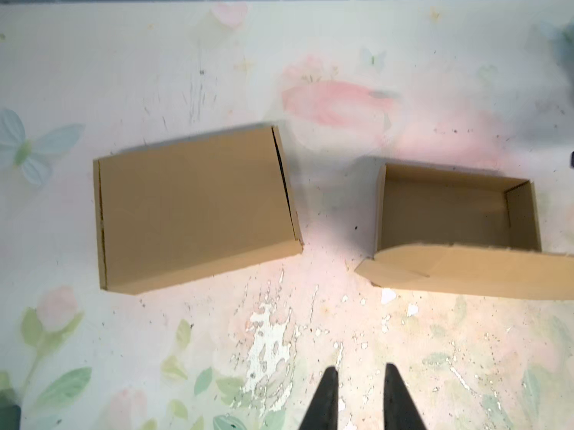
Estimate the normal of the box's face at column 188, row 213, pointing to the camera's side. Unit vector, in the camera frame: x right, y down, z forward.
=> (-0.15, -0.28, -0.95)
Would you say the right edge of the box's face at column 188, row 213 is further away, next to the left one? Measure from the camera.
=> No
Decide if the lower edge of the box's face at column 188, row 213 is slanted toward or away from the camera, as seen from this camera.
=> Toward
